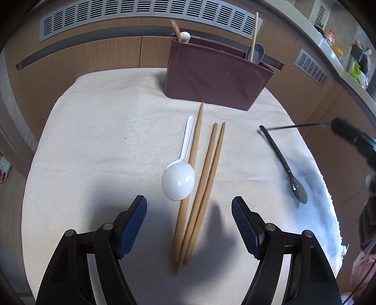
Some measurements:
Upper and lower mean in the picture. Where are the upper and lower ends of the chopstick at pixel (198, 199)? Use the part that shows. (216, 122) and (176, 273)
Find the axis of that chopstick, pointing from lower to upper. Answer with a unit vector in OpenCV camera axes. [0.27, -0.74, 0.62]
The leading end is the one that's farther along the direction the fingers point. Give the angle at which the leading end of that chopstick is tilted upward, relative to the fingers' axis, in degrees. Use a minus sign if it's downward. 37
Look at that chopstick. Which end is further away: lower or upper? the upper end
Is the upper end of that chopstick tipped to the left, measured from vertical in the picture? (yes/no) no
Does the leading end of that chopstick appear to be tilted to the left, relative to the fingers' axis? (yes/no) no
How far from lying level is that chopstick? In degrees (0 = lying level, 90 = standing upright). 0 degrees
